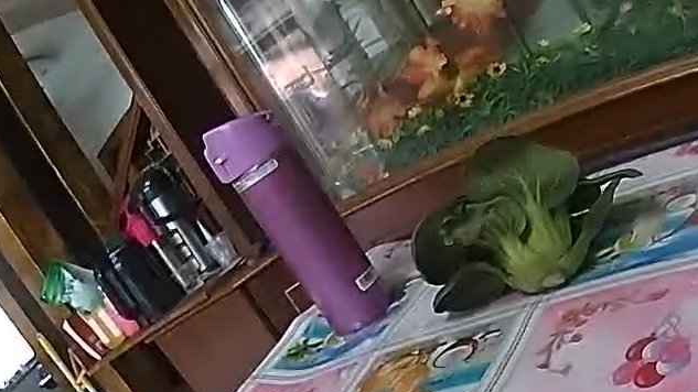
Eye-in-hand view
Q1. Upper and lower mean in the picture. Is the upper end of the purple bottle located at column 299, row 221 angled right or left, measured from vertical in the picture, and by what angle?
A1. Left by 35 deg

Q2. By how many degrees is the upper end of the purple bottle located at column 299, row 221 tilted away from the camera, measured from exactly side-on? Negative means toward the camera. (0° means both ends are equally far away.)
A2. -5

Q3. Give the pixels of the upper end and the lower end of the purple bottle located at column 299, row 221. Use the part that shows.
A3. column 227, row 117 and column 371, row 325

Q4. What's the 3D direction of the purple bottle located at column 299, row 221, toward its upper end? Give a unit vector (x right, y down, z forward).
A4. x=-0.55, y=-0.83, z=-0.10

